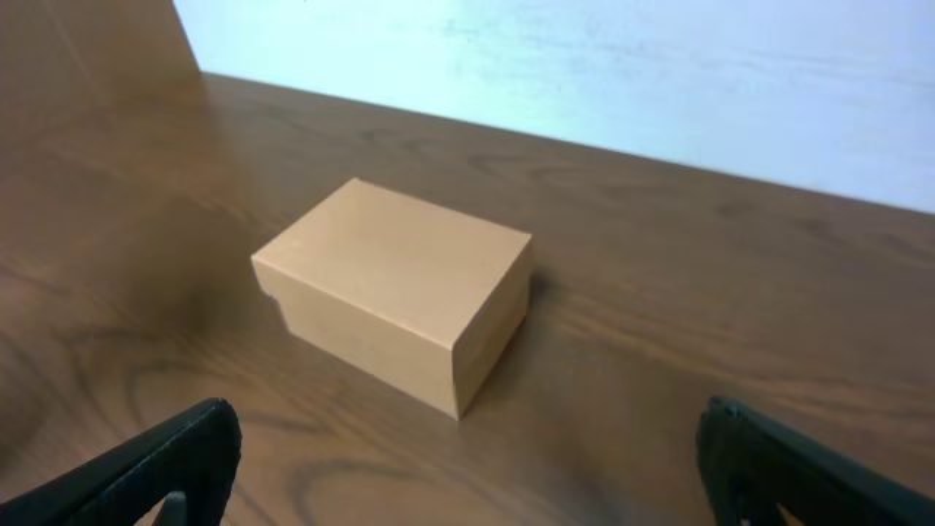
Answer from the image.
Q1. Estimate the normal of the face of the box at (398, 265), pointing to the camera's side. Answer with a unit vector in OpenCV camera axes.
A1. (-0.04, -0.72, -0.69)

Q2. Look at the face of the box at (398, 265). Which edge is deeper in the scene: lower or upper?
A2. The upper edge.

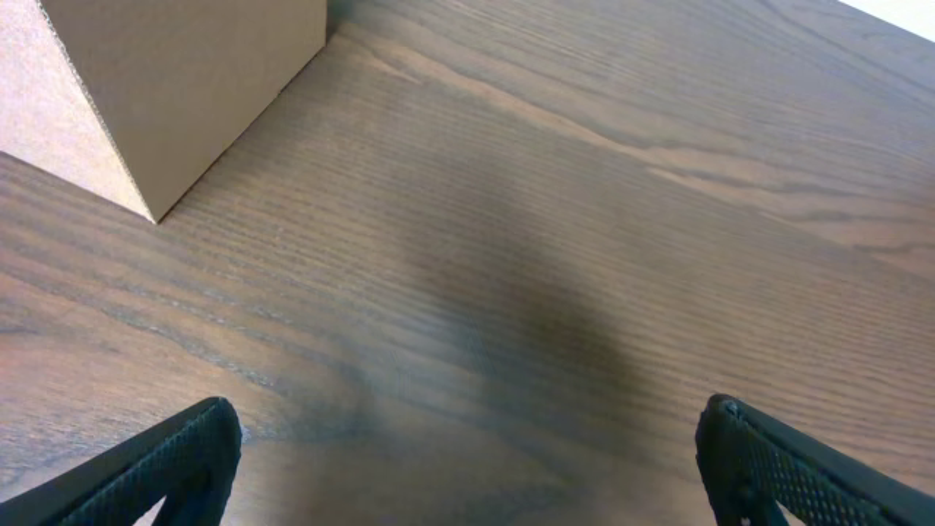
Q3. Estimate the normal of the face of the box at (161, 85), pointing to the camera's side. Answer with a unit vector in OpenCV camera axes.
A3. (0.90, 0.43, 0.06)

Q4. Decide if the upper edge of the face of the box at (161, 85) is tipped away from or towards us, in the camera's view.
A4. Towards us.

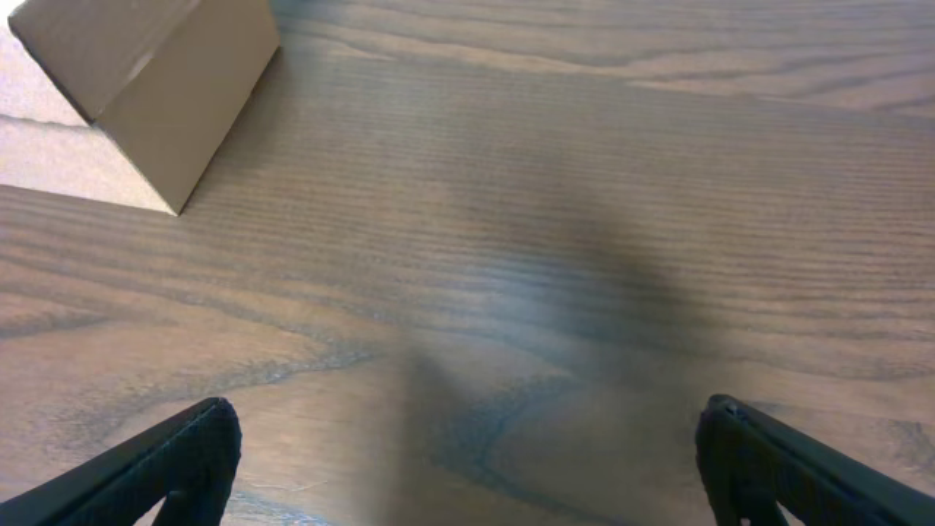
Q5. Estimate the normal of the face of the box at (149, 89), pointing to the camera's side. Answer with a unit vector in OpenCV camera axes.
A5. (0.98, 0.16, -0.07)

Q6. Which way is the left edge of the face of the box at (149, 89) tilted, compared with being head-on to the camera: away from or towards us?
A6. Towards us.

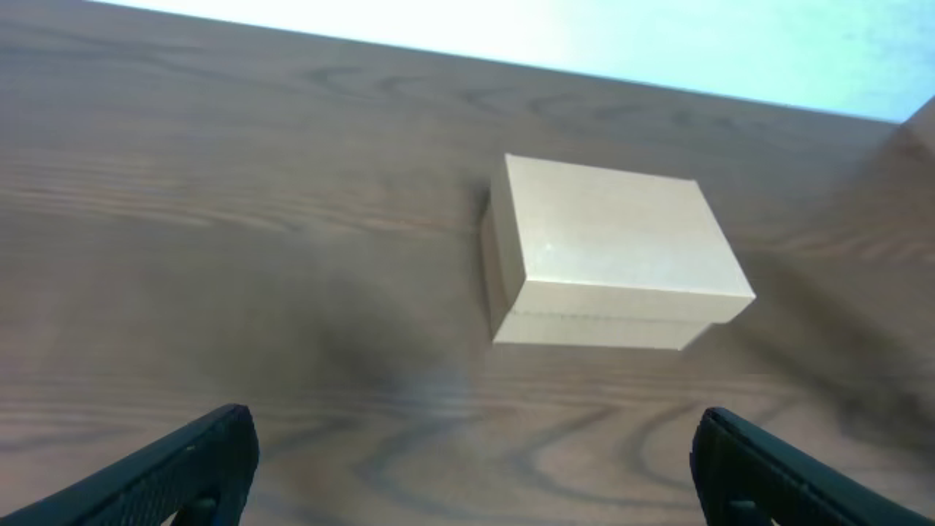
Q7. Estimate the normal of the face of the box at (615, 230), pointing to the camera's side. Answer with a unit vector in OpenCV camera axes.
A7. (0.22, -0.59, -0.78)

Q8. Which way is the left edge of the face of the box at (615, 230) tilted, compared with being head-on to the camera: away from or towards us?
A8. Towards us.

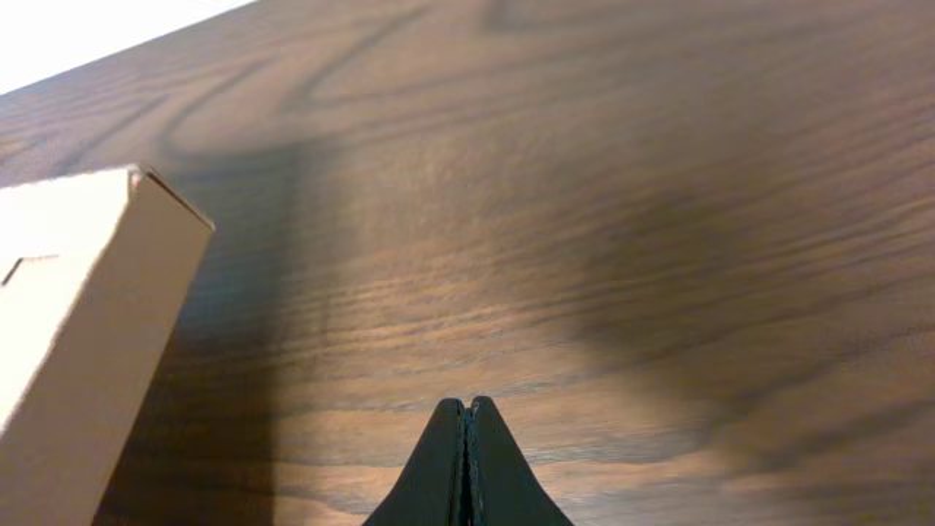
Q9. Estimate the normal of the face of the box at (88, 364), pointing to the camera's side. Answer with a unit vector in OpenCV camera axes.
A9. (0.96, -0.03, -0.26)

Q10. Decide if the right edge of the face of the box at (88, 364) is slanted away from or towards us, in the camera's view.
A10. Away from us.

